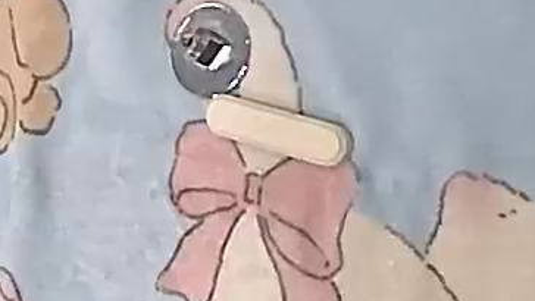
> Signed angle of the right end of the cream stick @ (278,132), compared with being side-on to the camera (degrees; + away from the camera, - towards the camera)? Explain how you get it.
Ends: right (351,152); left (206,110)
Axis, left to right (right, down, forward): [0.88, 0.23, -0.41]
Result: -24
